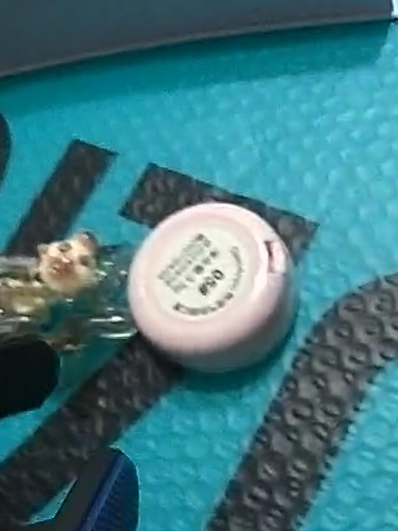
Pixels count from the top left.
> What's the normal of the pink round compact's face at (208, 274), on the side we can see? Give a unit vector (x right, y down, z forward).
x=-0.34, y=-0.41, z=-0.85
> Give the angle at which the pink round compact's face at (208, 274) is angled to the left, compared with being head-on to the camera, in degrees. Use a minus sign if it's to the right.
21
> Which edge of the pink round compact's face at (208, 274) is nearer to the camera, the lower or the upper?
lower
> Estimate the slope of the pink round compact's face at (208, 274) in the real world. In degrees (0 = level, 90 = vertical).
1°
